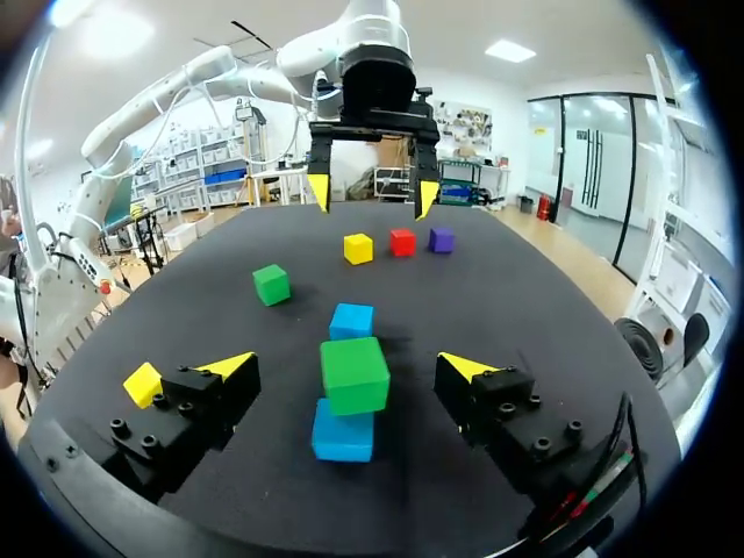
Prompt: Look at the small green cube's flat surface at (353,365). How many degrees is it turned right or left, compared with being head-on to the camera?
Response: left by 5°

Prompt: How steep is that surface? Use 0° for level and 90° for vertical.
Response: 4°

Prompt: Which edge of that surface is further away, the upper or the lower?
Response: upper

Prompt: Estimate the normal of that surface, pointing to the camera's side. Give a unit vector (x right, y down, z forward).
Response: (-0.03, -0.89, -0.46)

